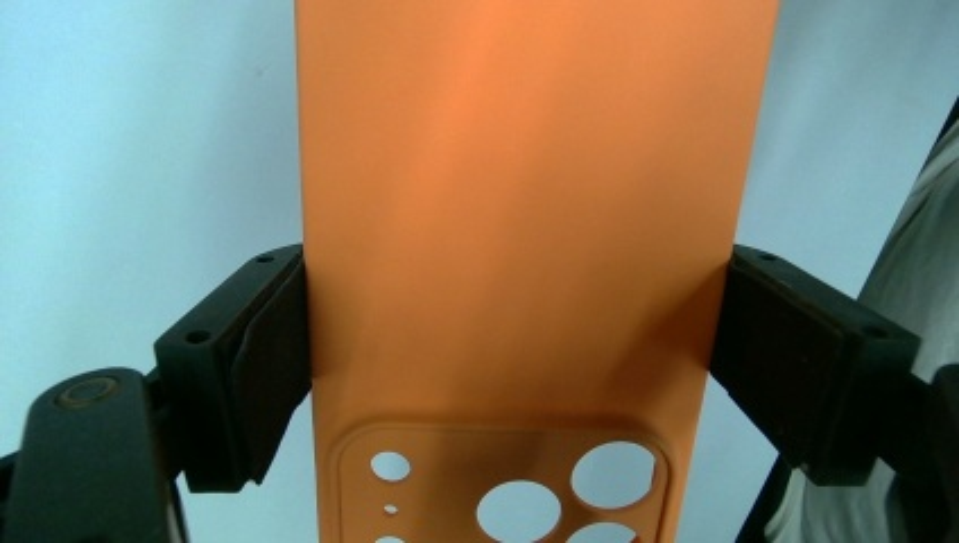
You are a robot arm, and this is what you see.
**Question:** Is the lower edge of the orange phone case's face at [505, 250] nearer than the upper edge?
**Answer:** Nope.

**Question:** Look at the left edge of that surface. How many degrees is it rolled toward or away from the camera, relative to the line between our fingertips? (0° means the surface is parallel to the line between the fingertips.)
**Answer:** Toward the camera by 2 degrees.

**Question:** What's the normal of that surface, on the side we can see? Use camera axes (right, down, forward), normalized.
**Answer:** [0.04, 0.27, -0.96]

